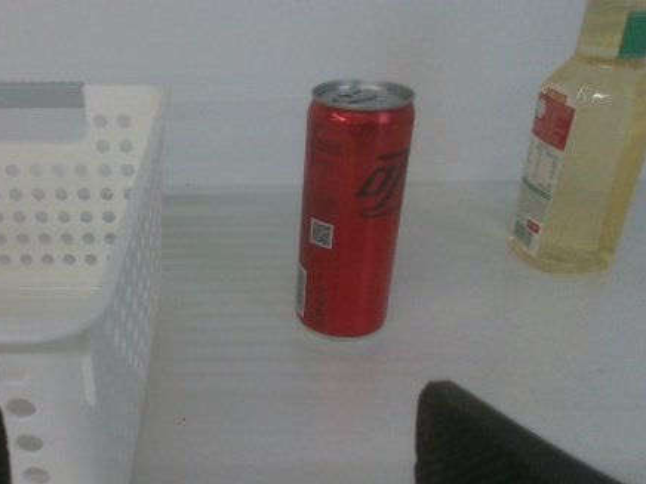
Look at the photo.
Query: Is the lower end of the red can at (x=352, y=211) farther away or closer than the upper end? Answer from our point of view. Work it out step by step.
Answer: Ends: lower (x=343, y=337); upper (x=361, y=80)
Axis, upper to lower (right, down, forward): (-0.03, 0.84, 0.54)
Result: farther away
